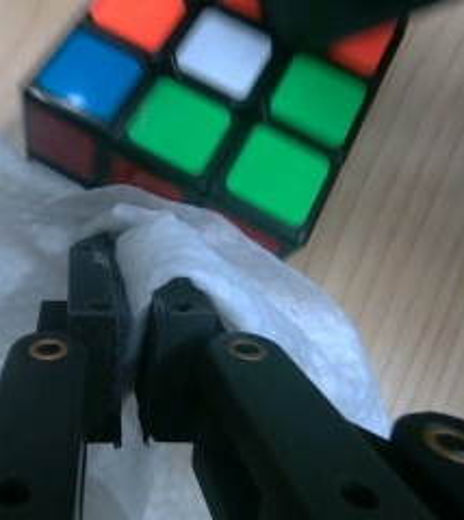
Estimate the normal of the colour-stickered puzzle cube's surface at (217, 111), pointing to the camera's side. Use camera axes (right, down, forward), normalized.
(0.30, -0.21, -0.93)

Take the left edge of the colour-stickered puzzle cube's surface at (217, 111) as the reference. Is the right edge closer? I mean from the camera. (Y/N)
N

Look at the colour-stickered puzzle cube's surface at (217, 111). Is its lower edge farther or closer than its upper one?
closer

